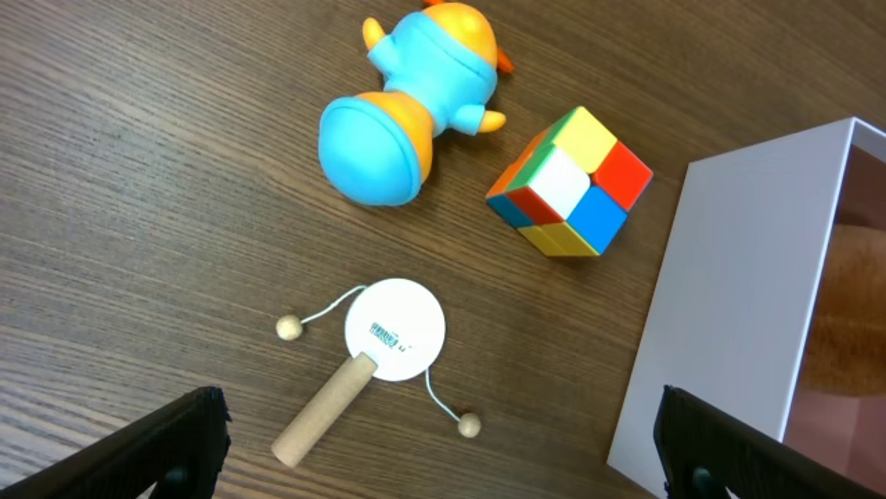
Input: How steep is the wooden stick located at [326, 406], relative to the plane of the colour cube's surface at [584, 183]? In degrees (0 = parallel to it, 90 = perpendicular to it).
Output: 6 degrees
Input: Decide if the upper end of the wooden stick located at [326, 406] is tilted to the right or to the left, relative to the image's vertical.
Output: right
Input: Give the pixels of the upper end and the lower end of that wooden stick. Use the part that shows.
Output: [367, 356] and [281, 460]
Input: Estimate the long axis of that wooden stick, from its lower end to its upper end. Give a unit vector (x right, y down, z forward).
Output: (0.62, -0.72, 0.31)
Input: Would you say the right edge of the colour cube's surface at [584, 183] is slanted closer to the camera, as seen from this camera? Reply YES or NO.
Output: NO
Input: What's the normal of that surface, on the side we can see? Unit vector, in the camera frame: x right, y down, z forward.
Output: (0.26, -0.04, -0.96)
